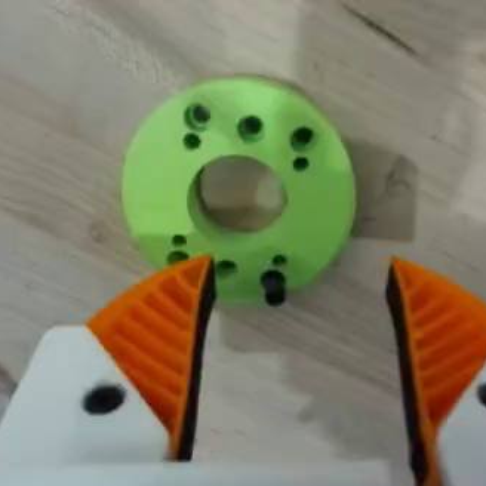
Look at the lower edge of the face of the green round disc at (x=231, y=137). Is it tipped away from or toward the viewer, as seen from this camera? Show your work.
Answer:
Normal (right, down, forward): [-0.03, 0.38, -0.92]
Result: away from the viewer
